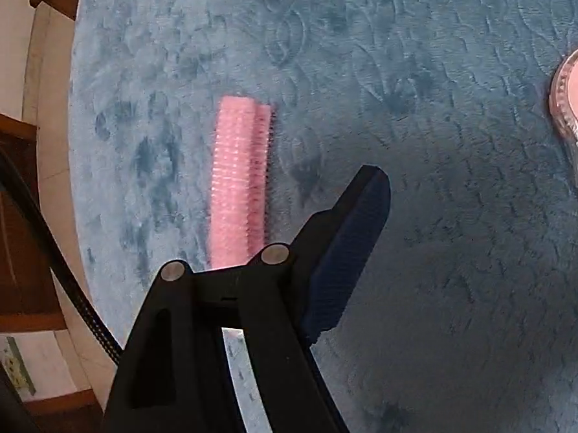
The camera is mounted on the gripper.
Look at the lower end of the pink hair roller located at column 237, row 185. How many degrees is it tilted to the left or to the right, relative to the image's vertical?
3° left
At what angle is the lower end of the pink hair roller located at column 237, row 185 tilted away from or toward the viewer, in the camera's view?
0°
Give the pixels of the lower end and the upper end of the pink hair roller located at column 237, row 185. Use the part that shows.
column 237, row 273 and column 245, row 97
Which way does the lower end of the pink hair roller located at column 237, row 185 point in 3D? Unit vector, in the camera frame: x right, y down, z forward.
(-0.06, 1.00, 0.07)
